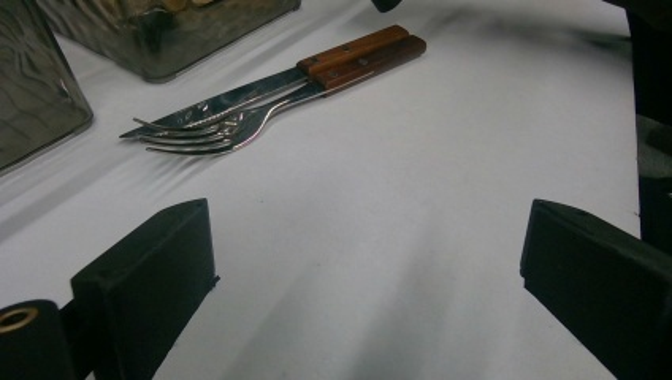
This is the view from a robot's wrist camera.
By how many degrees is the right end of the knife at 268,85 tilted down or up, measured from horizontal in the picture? Up by 22 degrees.
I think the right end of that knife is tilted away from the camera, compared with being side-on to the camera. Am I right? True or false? True.
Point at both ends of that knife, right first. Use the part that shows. 407,29 and 124,145
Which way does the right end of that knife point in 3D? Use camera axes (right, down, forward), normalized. (0.76, -0.48, 0.44)
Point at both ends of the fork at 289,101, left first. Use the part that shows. 155,166 and 424,39
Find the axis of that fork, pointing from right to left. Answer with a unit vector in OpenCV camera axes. (-0.75, 0.49, -0.45)
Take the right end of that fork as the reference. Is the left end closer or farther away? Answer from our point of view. Closer.
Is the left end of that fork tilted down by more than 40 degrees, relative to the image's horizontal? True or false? False.
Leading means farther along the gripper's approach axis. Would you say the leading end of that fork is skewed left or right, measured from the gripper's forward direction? Right.
